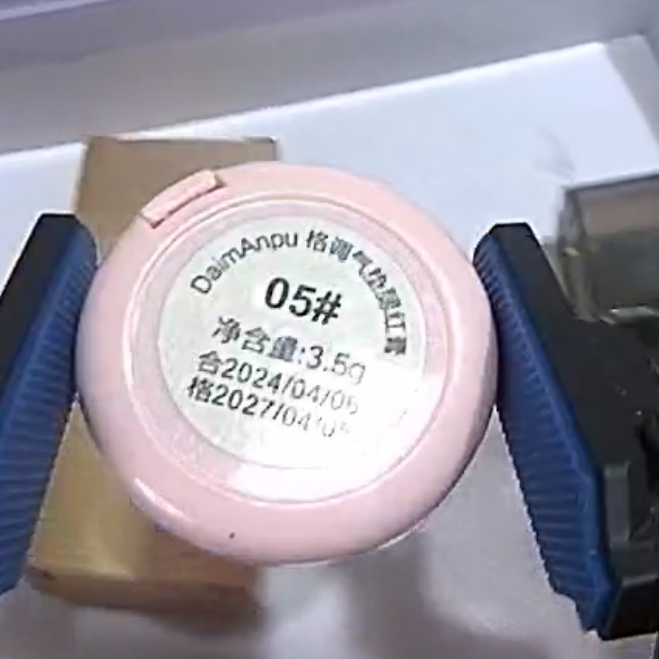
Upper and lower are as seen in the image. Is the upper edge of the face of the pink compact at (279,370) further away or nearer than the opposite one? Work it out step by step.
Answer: Normal (right, down, forward): [0.09, -0.24, -0.97]
Result: Further away.
